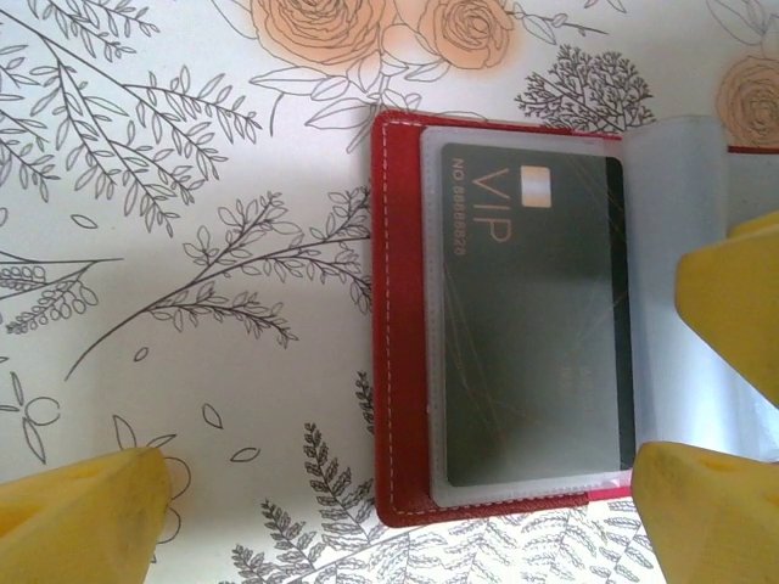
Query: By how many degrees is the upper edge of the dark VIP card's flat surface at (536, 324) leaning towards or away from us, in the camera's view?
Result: 0 degrees
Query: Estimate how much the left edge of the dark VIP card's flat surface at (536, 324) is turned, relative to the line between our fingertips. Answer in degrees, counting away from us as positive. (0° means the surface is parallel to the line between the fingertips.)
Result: -14
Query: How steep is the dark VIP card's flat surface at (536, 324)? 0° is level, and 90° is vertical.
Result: 1 degree
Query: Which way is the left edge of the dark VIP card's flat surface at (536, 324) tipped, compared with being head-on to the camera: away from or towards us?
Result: towards
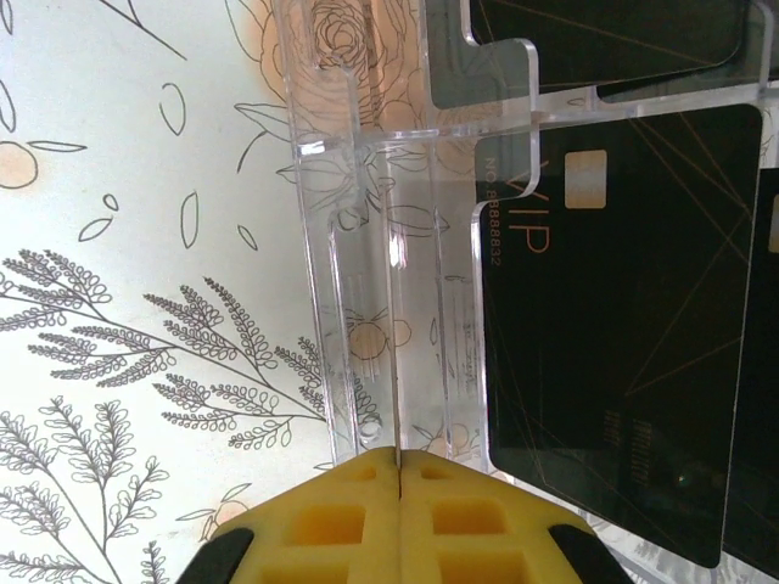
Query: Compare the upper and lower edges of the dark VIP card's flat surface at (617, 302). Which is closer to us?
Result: upper
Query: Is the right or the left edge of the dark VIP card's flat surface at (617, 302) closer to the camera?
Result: right
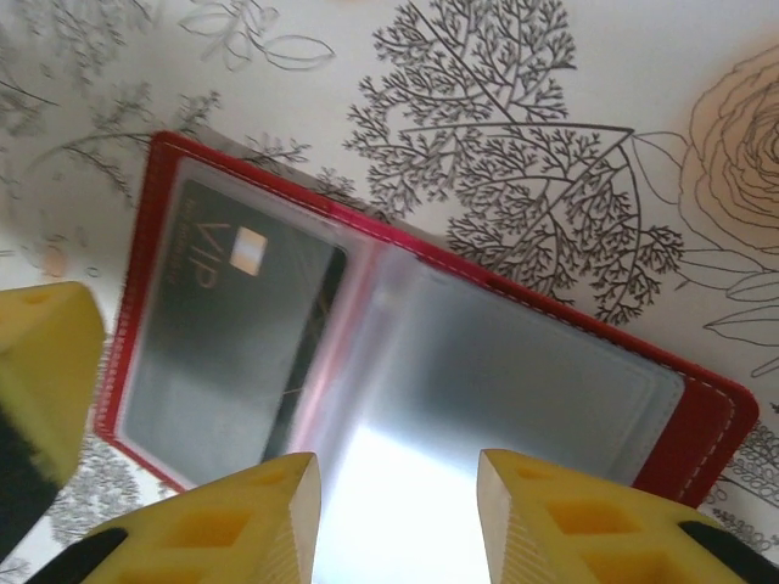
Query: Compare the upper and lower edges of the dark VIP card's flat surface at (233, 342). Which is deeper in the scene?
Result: lower
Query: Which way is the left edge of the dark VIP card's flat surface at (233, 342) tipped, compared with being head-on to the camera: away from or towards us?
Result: away
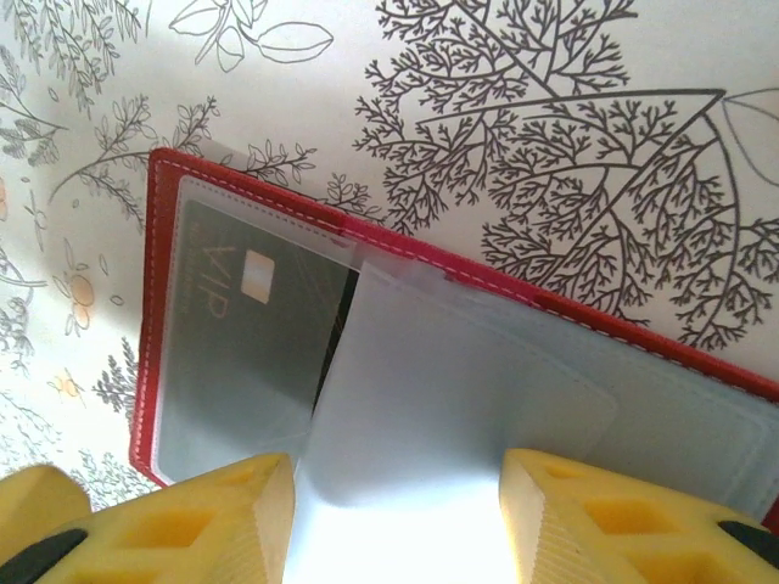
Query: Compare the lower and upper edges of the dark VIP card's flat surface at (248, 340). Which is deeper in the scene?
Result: lower
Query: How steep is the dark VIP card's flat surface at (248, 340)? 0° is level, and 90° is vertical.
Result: 1 degree
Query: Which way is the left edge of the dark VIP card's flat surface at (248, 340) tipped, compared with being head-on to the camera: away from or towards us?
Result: away
